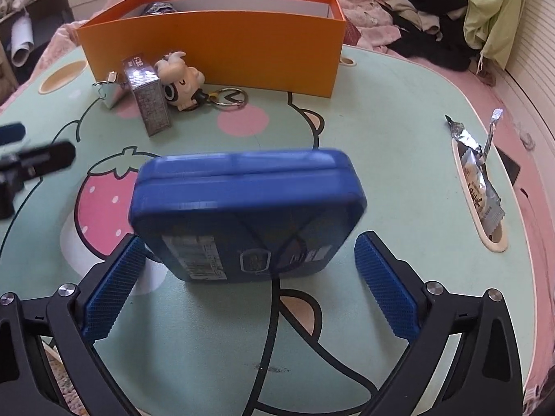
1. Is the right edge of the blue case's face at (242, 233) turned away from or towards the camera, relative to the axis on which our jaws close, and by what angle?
away from the camera by 3°
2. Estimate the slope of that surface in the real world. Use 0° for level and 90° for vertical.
87°
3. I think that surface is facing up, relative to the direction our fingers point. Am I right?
no
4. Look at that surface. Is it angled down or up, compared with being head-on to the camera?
down
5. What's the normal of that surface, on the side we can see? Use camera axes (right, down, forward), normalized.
x=0.12, y=0.84, z=-0.54
